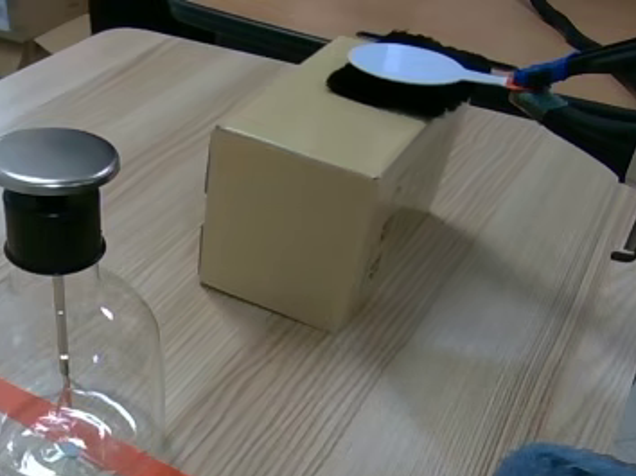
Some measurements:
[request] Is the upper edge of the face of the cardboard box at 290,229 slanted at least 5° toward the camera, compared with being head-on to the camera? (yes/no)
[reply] Yes.
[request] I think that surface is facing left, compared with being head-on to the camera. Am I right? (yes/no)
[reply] Yes.
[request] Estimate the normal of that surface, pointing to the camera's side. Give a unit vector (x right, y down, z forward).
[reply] (-0.35, 0.45, -0.82)
